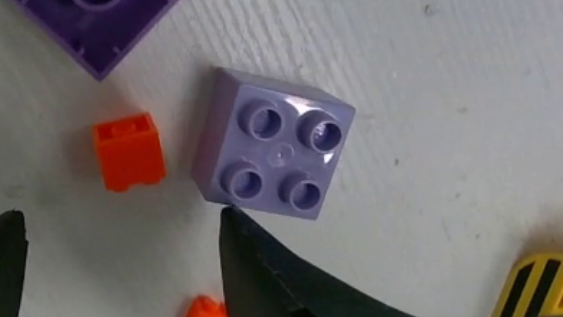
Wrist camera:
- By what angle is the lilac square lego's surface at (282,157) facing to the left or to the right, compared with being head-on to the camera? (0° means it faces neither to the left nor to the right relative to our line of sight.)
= To the right by 22°.
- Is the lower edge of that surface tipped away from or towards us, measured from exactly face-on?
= Away from us.
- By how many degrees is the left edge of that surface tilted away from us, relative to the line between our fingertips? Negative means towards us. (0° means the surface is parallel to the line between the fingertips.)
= -7
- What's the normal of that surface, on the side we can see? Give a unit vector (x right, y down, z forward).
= [0.34, 0.37, -0.87]
